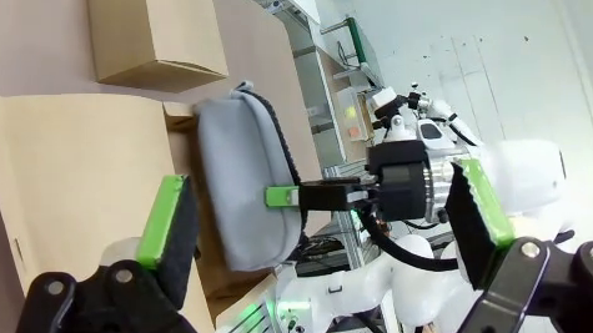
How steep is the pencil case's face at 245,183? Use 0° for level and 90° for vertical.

61 degrees

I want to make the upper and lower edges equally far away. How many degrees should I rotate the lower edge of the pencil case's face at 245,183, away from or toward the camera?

0 degrees

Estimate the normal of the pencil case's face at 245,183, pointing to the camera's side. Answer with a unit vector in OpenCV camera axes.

x=0.19, y=-0.04, z=-0.98

